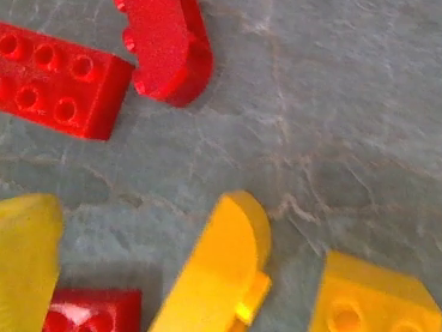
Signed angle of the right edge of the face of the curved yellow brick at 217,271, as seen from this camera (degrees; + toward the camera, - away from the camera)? 15
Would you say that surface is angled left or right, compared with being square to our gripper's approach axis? left
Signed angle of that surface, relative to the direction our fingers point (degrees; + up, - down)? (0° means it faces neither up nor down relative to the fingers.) 41
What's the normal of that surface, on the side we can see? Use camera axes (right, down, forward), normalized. [-0.25, -0.01, -0.97]
